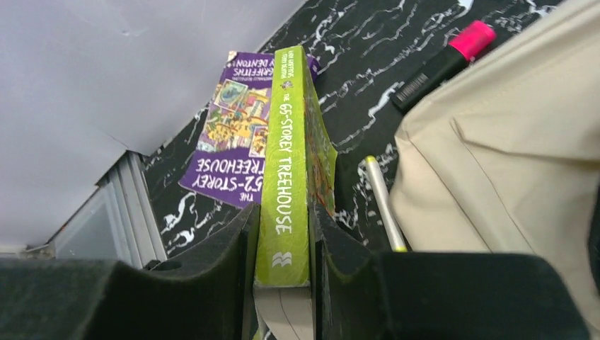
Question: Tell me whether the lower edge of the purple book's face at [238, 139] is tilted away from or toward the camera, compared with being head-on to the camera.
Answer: Toward.

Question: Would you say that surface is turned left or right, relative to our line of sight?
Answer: Left.

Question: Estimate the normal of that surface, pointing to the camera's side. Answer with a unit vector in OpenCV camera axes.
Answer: [-0.44, -0.27, -0.86]

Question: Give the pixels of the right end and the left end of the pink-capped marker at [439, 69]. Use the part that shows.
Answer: [490, 27] and [395, 105]

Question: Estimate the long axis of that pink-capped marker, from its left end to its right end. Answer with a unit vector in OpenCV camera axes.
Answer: [0.75, -0.62, -0.24]

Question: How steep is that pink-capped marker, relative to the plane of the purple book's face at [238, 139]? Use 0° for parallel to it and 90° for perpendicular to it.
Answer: 3°.

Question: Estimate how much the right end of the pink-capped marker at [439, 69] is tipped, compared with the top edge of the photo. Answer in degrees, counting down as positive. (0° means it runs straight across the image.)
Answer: -39

